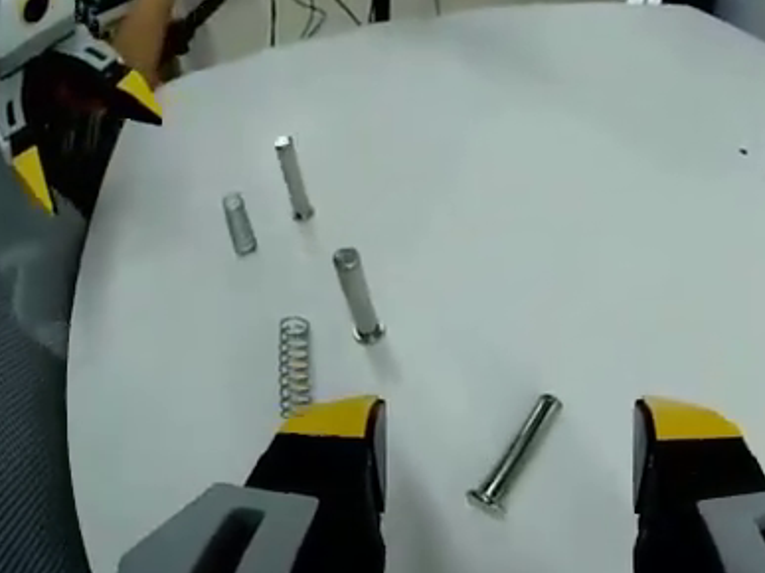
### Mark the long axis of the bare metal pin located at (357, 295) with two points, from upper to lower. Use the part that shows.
(343, 248) and (373, 342)

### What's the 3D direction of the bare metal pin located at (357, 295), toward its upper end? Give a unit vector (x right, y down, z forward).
(-0.14, -0.62, -0.77)

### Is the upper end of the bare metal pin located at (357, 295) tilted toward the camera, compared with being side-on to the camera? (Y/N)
Y

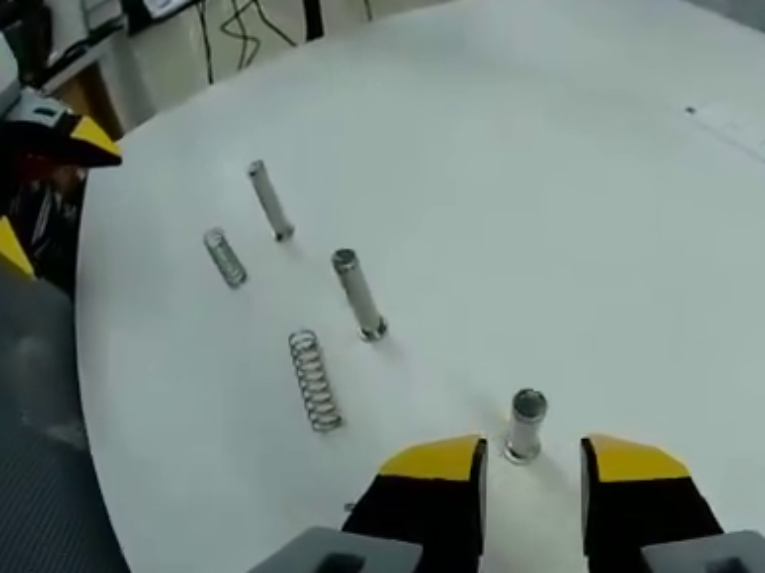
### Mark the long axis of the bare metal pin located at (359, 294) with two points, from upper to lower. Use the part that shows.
(340, 249) and (379, 339)

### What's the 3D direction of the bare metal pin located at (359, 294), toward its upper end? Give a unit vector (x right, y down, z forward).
(-0.21, -0.61, -0.77)

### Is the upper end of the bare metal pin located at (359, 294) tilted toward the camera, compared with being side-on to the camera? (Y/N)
Y

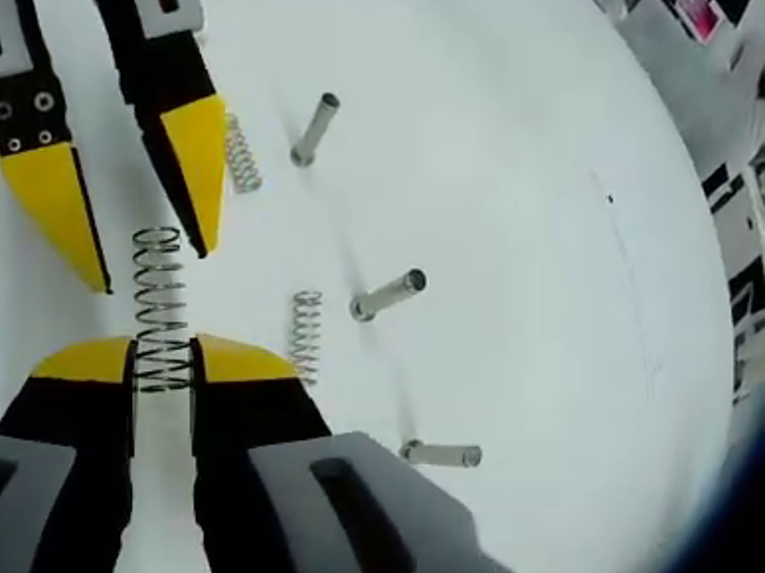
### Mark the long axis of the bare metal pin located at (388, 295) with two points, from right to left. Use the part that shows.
(424, 275) and (352, 313)

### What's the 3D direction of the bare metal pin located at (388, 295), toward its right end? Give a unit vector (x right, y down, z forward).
(0.50, -0.26, -0.82)

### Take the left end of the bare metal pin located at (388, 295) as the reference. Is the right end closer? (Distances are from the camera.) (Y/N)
Y

